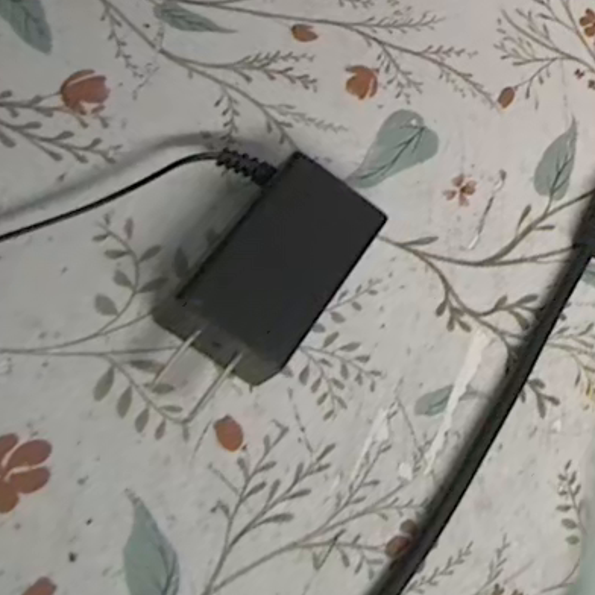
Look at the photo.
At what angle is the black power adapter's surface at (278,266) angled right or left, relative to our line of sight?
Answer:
16° right
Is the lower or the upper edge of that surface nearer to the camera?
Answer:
Lower
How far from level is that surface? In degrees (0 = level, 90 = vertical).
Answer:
0°
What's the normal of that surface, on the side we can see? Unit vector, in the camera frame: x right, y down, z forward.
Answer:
[0.28, -0.19, -0.94]
